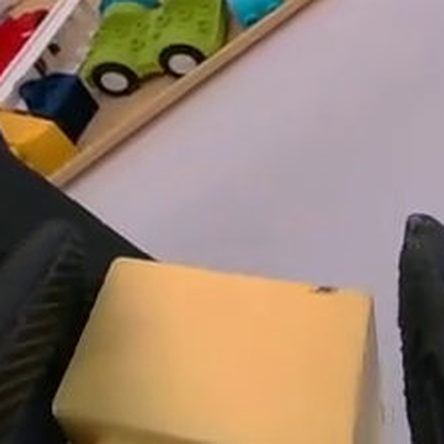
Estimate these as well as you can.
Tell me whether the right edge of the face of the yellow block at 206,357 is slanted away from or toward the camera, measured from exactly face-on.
Toward.
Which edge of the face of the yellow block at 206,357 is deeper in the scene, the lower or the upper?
Upper.
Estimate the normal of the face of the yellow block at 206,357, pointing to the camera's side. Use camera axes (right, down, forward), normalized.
x=-0.12, y=-0.58, z=-0.80
